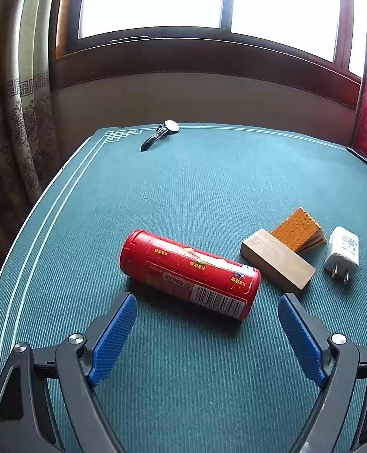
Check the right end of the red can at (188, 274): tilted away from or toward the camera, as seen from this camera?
Toward the camera.
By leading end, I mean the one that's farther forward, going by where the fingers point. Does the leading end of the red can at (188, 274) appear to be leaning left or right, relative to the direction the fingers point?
Left.
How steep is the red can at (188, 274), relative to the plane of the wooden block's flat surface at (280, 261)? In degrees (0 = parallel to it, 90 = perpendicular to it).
1 degree.
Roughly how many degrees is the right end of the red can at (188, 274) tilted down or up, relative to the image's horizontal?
21 degrees down.
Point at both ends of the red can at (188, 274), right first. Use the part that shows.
(254, 298) and (122, 247)
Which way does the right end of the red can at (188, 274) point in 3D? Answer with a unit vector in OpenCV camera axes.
x=0.90, y=0.30, z=-0.32
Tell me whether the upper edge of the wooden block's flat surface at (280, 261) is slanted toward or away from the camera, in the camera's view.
Away from the camera.
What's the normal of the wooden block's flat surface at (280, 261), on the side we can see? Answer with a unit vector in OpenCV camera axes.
x=0.00, y=-0.74, z=-0.68
